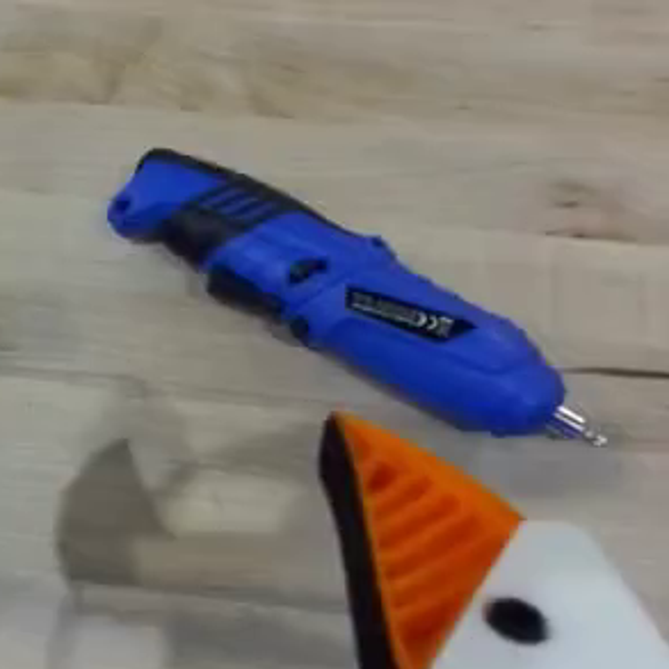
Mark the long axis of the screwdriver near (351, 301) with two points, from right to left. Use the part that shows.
(602, 446) and (128, 171)

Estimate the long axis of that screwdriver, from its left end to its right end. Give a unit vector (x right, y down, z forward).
x=0.85, y=0.53, z=0.00

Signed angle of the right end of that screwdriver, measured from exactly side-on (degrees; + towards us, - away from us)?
1

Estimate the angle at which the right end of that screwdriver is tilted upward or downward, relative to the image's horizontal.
Down by 30 deg.

